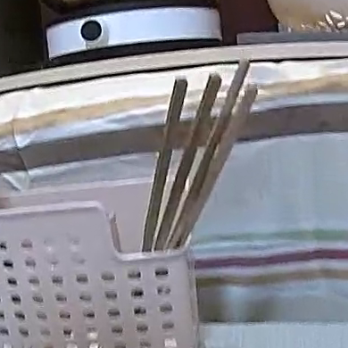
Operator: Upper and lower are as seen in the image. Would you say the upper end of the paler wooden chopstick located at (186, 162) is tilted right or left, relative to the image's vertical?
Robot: Right
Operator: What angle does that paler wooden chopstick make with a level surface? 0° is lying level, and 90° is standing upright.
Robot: 55°
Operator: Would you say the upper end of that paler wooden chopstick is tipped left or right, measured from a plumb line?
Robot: Right
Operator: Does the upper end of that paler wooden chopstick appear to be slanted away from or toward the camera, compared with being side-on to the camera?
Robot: Toward
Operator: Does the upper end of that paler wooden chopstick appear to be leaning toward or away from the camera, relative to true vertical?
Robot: Toward
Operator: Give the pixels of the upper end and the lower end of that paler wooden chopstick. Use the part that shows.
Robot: (217, 74) and (156, 250)
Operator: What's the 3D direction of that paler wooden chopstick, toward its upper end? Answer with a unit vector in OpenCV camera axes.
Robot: [0.25, -0.75, -0.62]
